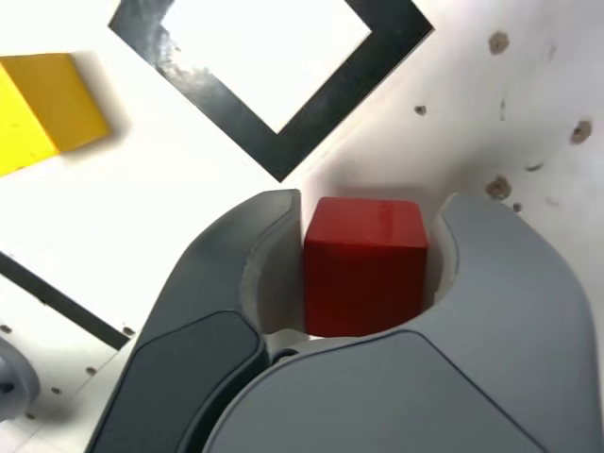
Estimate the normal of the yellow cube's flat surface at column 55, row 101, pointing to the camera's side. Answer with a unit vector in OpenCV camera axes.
(0.93, -0.23, -0.27)

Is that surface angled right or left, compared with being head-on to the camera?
Right.

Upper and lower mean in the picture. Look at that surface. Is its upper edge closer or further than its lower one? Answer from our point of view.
Further.

